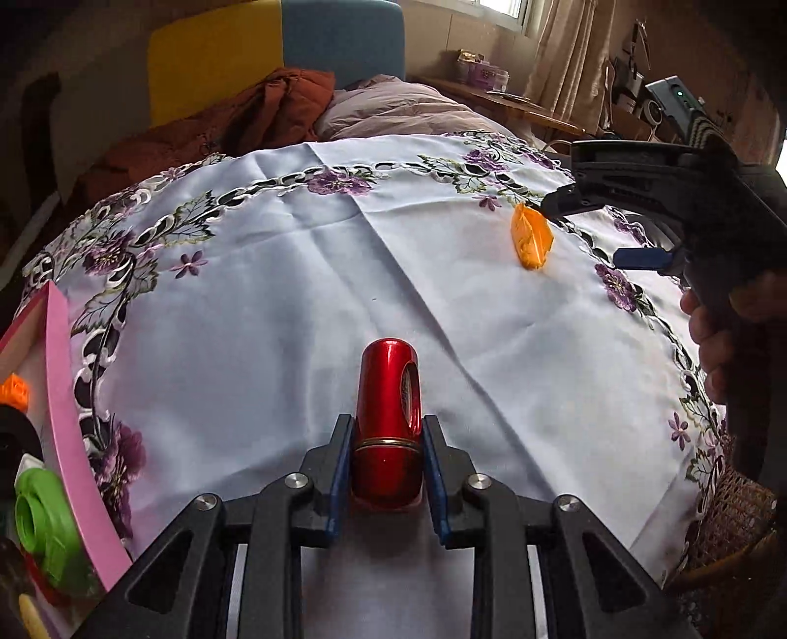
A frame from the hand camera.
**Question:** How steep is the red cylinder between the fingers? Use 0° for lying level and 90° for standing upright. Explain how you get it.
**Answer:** Ends: upper (x=388, y=338); lower (x=386, y=510)
Axis, lower to upper (right, down, forward): [0.00, -0.72, 0.69]
Up: [0.13, -0.63, -0.77]
Result: 5 degrees.

